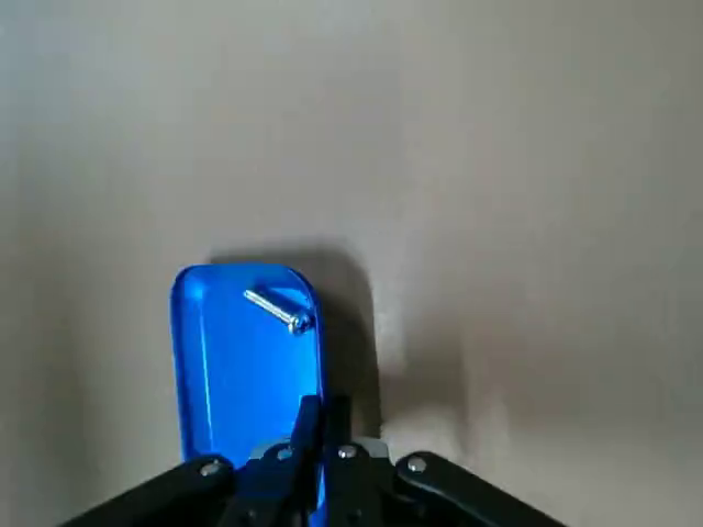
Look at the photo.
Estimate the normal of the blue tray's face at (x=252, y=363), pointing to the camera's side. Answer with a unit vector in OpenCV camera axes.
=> [-0.44, 0.06, -0.90]
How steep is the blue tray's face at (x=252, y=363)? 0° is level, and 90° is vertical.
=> 3°
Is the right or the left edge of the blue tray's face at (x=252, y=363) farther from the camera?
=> the left edge
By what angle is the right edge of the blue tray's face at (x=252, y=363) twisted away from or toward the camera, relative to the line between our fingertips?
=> toward the camera by 26°
